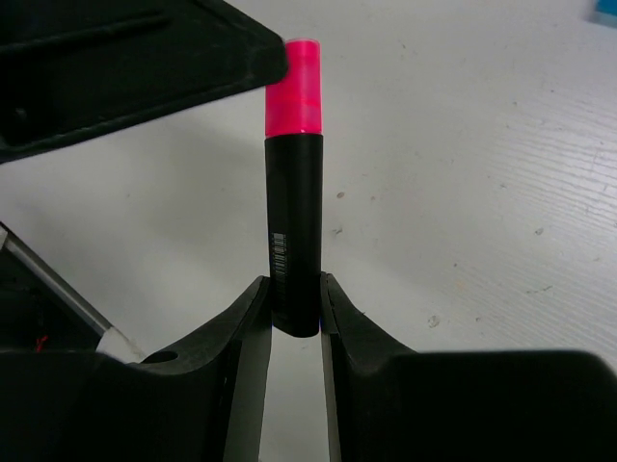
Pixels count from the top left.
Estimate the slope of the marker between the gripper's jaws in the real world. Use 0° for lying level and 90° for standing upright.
11 degrees

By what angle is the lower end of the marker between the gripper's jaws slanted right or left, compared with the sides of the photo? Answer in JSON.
{"direction": "left", "degrees": 1}

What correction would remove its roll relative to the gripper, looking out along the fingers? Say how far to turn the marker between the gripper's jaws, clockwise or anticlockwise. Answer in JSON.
{"turn": "anticlockwise", "degrees": 2}

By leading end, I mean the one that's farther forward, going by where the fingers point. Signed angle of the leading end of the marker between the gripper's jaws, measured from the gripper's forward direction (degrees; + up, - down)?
47

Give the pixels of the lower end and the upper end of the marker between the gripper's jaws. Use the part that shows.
(293,337) and (296,39)

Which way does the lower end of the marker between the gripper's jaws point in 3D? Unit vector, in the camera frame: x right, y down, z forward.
(-0.01, 0.99, 0.12)

